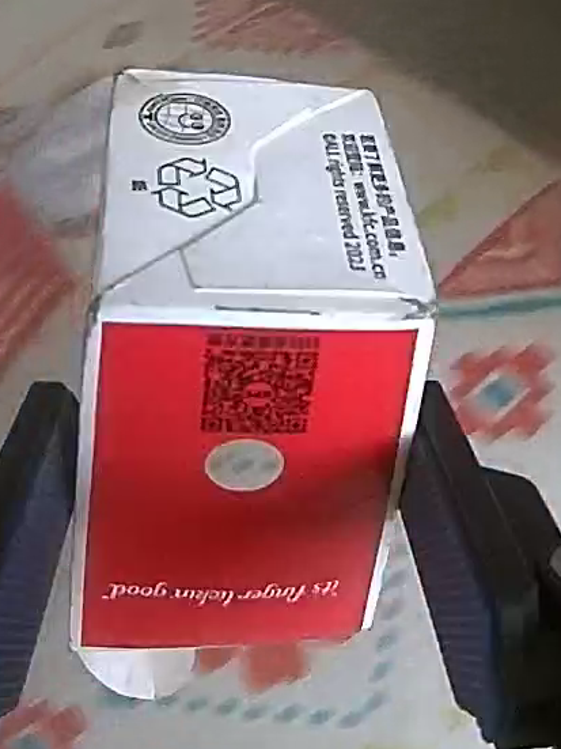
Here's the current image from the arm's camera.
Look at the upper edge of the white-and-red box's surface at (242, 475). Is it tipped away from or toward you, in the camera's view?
toward
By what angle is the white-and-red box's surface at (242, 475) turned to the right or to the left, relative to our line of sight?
right by 7°
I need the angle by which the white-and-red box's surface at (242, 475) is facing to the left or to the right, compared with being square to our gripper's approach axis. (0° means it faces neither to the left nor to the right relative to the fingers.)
right by 5°
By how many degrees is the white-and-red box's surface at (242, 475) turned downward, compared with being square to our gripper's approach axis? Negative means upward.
2
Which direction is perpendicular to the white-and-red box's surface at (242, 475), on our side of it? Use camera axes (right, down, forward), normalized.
x=0.14, y=0.50, z=-0.86
